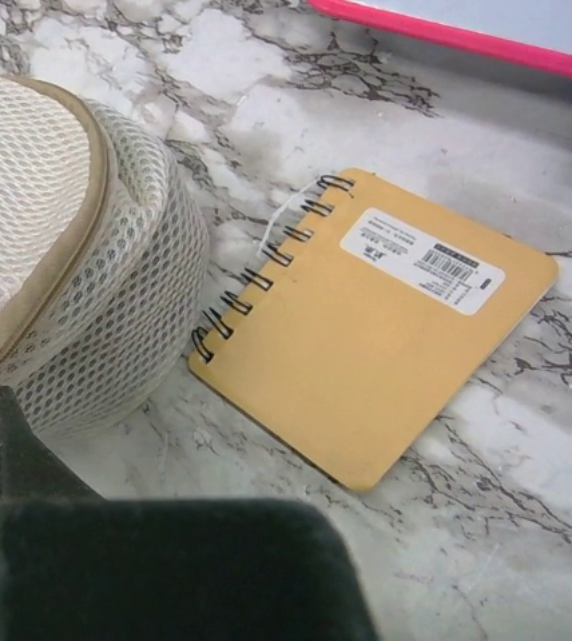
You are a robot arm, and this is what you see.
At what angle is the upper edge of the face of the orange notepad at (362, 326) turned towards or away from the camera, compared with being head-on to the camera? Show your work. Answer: Normal (right, down, forward): [-0.04, -0.25, -0.97]
Result: 14° away
